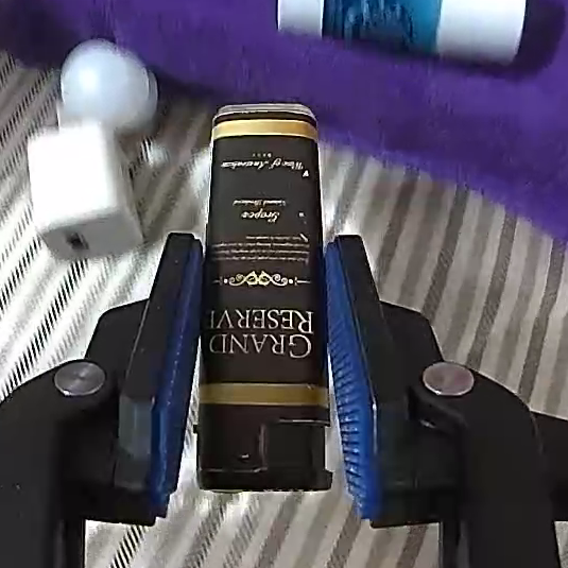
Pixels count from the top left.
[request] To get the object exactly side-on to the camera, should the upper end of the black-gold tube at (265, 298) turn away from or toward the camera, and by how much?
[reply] Turn it 18° toward the camera.
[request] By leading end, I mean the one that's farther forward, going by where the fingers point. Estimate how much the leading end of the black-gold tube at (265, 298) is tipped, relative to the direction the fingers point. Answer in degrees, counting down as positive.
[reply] -40
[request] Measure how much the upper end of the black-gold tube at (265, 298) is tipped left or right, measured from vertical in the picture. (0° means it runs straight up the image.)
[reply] 1° right.
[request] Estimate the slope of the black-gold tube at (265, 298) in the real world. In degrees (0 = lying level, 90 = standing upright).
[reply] 3°.
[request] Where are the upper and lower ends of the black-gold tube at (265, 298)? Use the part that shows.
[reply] (268, 104) and (261, 491)
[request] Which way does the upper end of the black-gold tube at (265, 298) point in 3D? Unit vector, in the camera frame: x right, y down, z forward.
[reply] [0.00, -0.95, 0.30]
